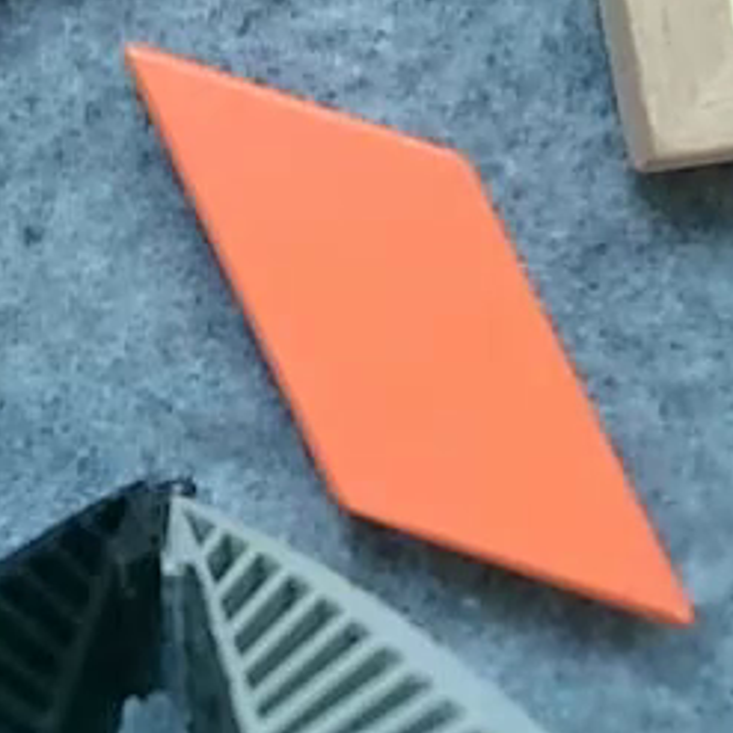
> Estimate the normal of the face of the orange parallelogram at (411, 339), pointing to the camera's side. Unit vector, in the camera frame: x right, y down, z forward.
x=0.06, y=-0.01, z=-1.00
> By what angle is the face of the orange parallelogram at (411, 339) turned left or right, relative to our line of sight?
5° right
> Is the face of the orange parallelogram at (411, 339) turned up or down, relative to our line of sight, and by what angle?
2° up
